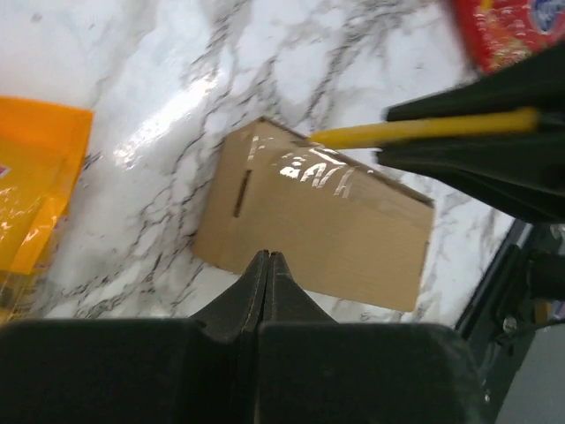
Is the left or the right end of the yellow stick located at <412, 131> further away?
the left end
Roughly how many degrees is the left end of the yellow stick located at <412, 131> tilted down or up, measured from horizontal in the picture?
6 deg down
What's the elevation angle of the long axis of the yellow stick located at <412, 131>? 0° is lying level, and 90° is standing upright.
79 deg
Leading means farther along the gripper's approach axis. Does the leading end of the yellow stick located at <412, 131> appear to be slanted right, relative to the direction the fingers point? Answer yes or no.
no
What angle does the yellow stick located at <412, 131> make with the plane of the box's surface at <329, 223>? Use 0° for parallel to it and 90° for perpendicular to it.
79 deg
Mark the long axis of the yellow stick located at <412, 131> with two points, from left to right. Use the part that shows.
<310, 142> and <538, 117>
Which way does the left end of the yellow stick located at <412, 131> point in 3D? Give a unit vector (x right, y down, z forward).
[-0.65, -0.07, 0.76]
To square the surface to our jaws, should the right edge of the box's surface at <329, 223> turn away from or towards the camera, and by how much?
turn it 30 deg towards the camera
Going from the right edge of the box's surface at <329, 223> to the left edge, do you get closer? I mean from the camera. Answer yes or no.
yes
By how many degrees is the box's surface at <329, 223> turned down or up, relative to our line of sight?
7 deg down
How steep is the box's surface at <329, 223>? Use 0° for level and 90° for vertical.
4 deg
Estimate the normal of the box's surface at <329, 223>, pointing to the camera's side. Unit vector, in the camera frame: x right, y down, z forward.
[0.49, 0.07, -0.87]
